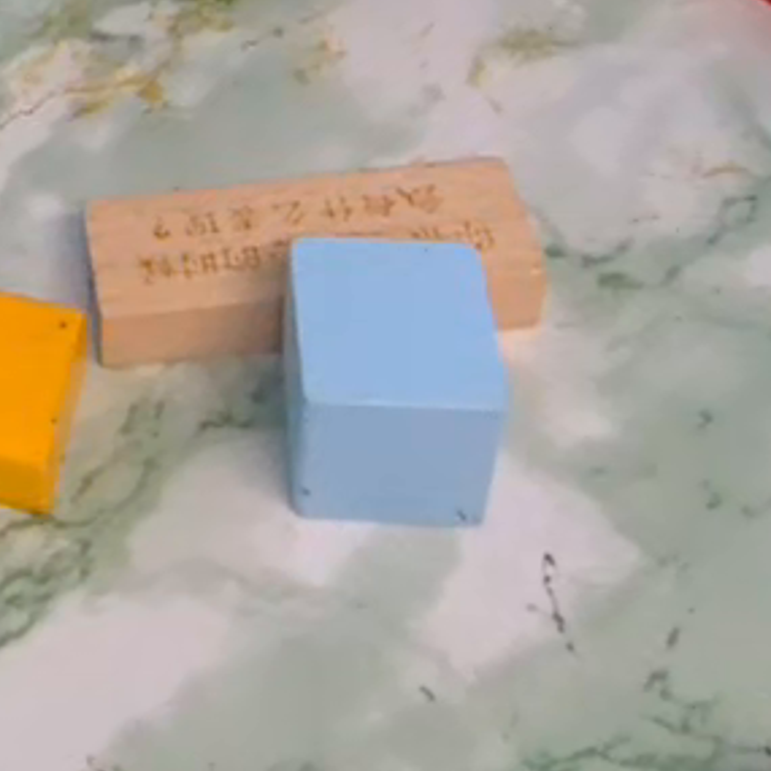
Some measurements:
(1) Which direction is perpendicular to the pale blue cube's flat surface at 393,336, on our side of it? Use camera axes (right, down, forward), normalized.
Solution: (0.14, -0.57, -0.81)
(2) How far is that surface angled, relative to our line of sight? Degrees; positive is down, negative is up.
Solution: -37
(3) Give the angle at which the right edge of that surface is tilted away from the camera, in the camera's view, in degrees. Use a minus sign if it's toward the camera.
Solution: 10
